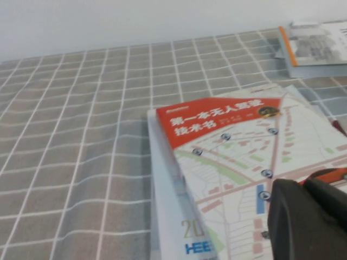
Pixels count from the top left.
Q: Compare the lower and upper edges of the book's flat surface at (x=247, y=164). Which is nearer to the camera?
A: Lower.
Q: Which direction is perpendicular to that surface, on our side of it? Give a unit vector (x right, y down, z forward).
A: x=-0.13, y=-0.81, z=-0.57
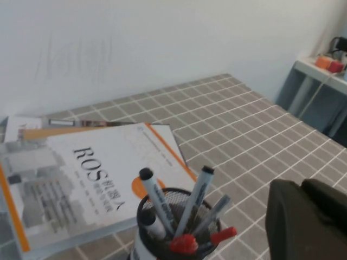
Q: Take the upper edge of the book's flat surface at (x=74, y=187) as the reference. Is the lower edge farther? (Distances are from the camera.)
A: No.
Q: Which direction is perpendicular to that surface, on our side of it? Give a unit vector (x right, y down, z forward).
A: x=0.23, y=-0.79, z=-0.57
